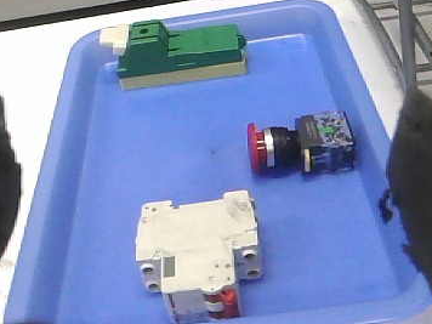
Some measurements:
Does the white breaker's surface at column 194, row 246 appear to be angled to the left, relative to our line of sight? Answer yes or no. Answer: Yes.
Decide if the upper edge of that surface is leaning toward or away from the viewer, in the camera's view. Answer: Away.
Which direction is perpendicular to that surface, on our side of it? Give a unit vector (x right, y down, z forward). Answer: (-0.14, -0.66, -0.74)
